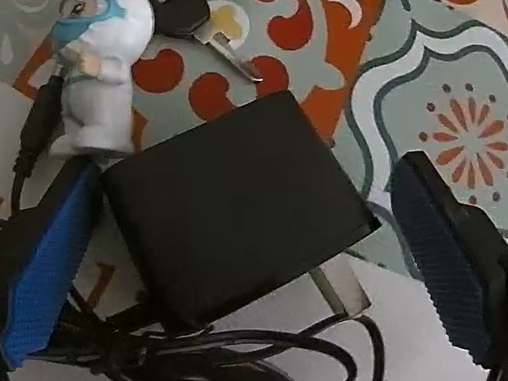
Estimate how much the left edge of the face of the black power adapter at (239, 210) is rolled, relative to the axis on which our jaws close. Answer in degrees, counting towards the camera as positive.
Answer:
7
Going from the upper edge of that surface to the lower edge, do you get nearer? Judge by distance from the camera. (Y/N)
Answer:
Y
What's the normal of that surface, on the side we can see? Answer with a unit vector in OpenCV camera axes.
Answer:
x=0.14, y=-0.27, z=-0.95
